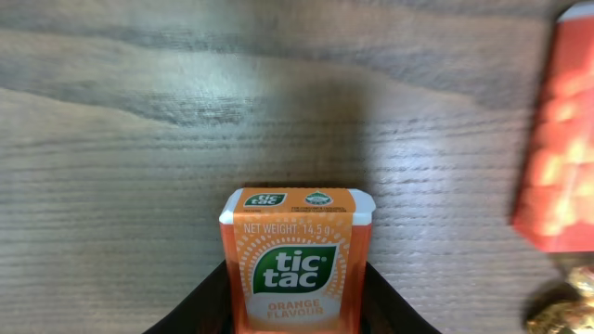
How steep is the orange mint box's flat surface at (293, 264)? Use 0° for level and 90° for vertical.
3°
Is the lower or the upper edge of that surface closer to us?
upper
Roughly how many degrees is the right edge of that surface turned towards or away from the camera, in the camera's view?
1° away
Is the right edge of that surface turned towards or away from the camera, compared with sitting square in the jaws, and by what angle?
5° away
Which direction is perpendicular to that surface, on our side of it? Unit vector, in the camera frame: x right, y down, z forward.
(0.03, 0.27, -0.96)
